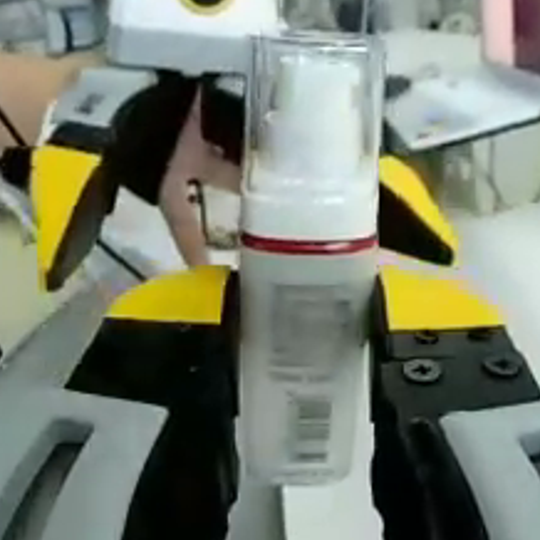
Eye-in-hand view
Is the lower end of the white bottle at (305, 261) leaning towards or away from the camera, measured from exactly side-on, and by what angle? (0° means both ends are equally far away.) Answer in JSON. {"direction": "away", "degrees": 23}
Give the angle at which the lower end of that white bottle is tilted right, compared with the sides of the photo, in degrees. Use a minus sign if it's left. -1
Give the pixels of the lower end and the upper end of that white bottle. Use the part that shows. (300, 485) and (311, 33)
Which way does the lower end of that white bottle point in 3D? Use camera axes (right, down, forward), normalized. x=-0.02, y=0.94, z=0.34
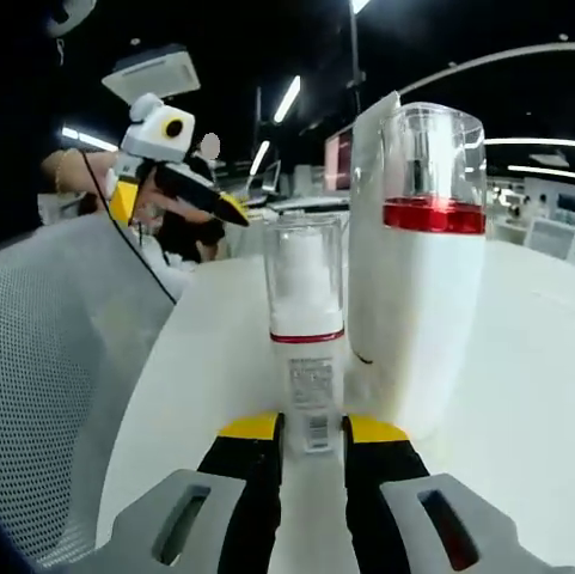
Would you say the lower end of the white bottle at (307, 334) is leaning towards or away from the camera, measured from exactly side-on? Away
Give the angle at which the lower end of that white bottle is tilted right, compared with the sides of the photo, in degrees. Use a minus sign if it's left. 4
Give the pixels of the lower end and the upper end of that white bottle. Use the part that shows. (316, 452) and (299, 216)
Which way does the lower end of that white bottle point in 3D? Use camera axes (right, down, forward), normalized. x=0.08, y=0.97, z=0.22
